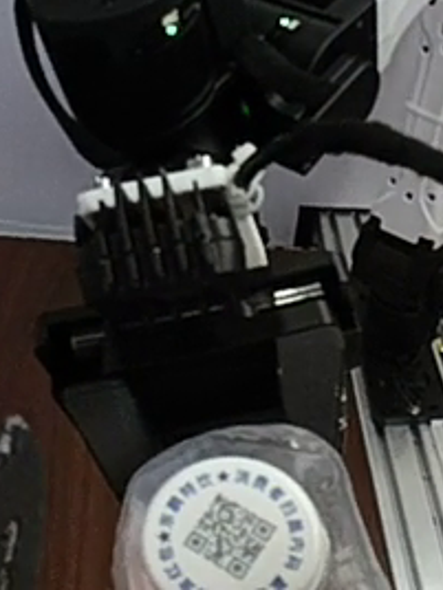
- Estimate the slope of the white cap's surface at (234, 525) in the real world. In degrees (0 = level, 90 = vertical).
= 23°
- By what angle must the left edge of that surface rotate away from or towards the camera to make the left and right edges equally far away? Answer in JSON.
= {"turn": "towards", "degrees": 5}
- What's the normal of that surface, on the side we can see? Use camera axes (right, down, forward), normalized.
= [-0.09, -0.43, -0.90]
